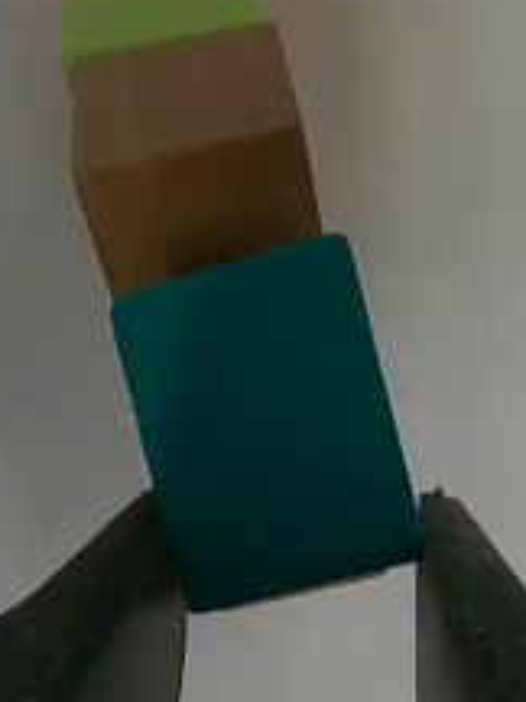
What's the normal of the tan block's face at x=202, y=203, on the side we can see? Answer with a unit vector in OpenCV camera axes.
[0.08, 0.56, -0.82]
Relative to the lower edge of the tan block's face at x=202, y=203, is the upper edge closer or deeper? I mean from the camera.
Closer.
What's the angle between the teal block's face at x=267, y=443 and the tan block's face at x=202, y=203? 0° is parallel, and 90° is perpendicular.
29 degrees.
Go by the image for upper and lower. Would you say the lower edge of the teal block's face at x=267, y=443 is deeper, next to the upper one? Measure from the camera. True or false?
True.
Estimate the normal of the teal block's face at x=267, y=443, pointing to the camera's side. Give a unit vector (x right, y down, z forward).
[0.01, 0.09, -1.00]
